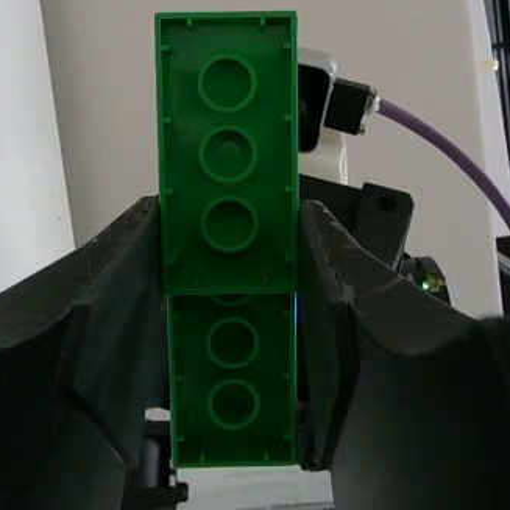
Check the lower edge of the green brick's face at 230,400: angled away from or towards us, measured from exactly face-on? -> Away.
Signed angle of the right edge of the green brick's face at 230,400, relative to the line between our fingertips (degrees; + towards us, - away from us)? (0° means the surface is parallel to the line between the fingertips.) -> -3
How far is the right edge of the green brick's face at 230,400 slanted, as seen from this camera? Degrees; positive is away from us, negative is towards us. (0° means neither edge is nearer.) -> 0
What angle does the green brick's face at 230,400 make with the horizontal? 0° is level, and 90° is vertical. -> 87 degrees.
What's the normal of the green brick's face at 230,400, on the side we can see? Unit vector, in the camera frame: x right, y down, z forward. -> (0.04, 0.21, -0.98)
